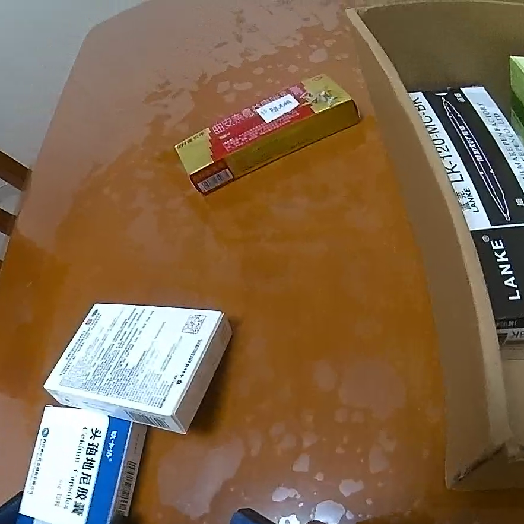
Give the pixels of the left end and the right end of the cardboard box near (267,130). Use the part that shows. (186,173) and (349,93)
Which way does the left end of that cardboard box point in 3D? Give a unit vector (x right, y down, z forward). (-0.90, 0.44, 0.07)
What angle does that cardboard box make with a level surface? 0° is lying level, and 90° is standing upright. 1°.
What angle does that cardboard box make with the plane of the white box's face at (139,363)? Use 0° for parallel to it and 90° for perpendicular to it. 10°.
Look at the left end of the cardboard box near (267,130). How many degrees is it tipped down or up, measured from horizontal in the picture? Down by 26°.
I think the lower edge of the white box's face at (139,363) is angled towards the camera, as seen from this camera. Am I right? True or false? True.
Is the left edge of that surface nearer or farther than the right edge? Farther.
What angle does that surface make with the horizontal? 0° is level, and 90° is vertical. 17°.
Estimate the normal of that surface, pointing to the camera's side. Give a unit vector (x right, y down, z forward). (-0.21, -0.73, -0.65)
